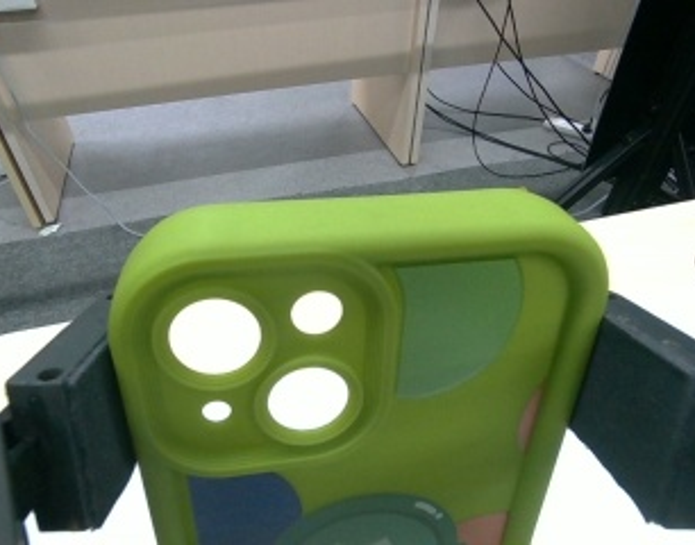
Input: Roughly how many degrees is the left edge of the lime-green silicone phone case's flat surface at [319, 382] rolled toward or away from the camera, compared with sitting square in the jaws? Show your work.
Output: Normal (right, down, forward): (0.16, 0.37, -0.91)
Line between the fingertips: (1.00, 0.00, 0.07)
Result: toward the camera by 6 degrees
